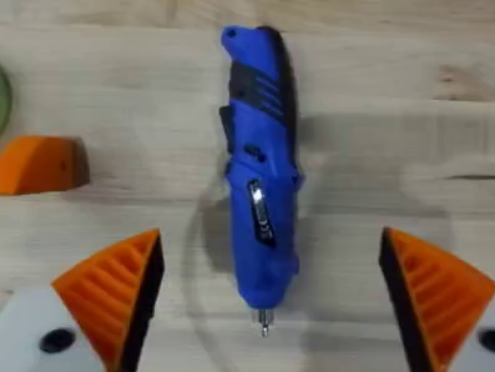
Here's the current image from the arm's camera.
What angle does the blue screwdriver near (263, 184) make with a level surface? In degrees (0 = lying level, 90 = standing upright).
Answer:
3°
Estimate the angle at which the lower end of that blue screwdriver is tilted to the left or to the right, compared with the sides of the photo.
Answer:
1° to the right
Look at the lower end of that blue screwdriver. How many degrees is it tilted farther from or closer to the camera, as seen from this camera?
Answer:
1° closer to the camera
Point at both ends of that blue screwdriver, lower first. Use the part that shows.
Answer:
(266, 336) and (260, 25)
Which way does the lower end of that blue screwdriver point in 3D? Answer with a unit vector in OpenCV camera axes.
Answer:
x=0.02, y=1.00, z=-0.02
